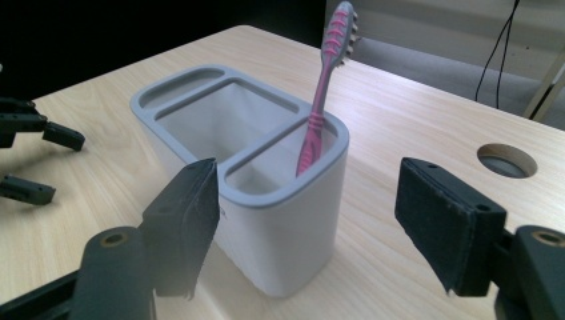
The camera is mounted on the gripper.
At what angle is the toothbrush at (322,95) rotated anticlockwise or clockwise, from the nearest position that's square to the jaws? Clockwise by 10 degrees
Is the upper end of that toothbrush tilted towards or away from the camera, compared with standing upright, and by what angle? Away from the camera by 23 degrees
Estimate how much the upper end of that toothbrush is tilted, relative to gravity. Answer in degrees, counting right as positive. 14
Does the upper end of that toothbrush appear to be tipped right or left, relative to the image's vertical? Right
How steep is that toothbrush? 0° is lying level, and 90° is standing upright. 63 degrees
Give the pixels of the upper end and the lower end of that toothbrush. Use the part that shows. (345,1) and (303,178)
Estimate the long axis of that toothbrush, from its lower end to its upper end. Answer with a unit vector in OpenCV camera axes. x=0.19, y=-0.91, z=-0.36
